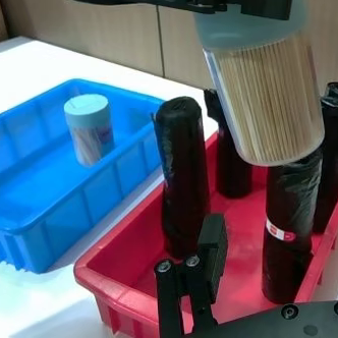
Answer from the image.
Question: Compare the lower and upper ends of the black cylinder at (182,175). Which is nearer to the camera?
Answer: upper

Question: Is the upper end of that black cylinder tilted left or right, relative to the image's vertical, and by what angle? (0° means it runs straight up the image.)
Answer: left by 2°

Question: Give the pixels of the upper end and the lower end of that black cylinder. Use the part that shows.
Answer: (179,97) and (185,257)

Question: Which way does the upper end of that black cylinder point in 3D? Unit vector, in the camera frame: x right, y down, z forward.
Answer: [-0.07, -0.81, -0.58]

